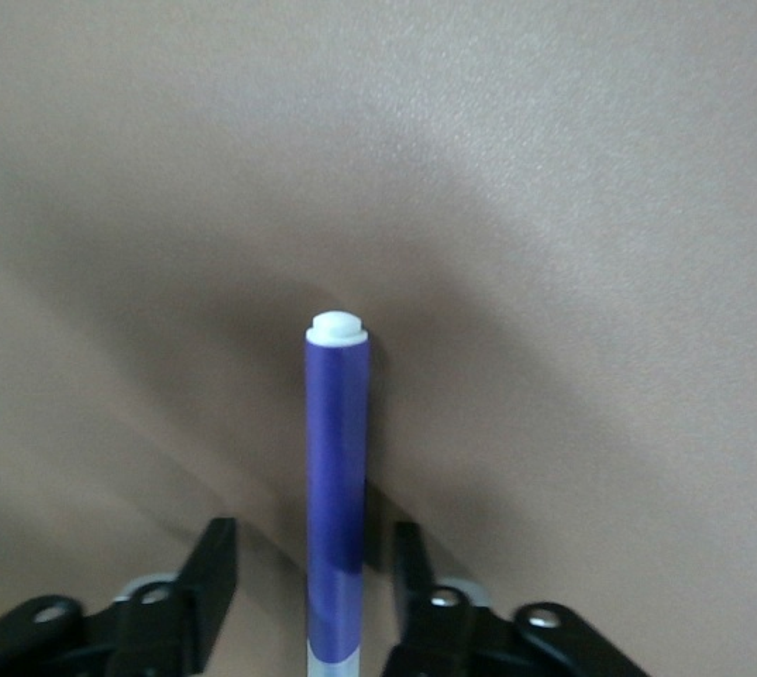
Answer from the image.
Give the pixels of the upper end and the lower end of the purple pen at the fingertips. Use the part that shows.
338,312 and 333,676
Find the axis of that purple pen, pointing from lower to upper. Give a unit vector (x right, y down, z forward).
[0.03, -0.97, -0.24]
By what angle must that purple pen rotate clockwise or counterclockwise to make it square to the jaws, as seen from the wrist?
Turn it counterclockwise by 2°.
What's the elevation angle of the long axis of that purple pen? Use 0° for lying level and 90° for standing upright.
1°.
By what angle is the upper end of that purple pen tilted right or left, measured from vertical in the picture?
Right by 1°.
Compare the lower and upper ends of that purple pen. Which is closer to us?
Upper.
